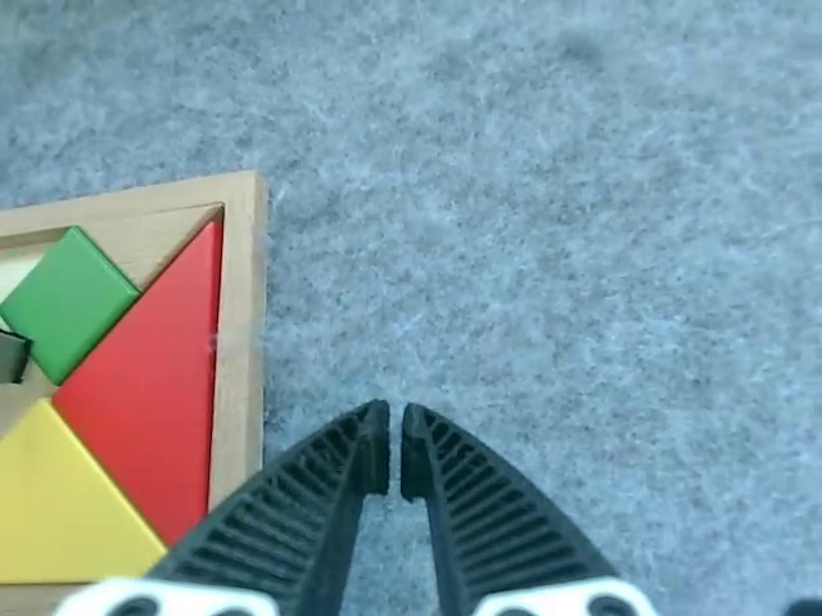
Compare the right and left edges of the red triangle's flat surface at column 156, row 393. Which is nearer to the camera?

the right edge

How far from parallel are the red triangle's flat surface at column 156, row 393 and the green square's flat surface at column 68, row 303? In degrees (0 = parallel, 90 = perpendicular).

1°

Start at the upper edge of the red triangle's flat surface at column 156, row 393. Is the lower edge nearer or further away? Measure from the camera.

nearer

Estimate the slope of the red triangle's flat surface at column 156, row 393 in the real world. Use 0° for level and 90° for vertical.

0°

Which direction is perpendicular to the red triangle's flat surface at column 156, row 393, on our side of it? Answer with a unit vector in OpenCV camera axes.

[-0.22, -0.26, -0.94]

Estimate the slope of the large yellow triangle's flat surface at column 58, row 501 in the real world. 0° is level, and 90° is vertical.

1°

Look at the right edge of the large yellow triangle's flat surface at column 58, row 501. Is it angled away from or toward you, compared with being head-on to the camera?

toward me

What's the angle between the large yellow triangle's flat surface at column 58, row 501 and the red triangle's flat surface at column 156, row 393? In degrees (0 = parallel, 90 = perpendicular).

1°

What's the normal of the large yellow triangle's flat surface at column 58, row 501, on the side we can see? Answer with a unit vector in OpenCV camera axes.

[-0.24, -0.24, -0.94]

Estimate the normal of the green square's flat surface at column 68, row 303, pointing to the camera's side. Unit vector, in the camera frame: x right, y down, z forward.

[-0.23, -0.25, -0.94]

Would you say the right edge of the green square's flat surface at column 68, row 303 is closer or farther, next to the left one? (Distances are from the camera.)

closer

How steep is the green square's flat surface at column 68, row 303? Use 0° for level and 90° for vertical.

1°

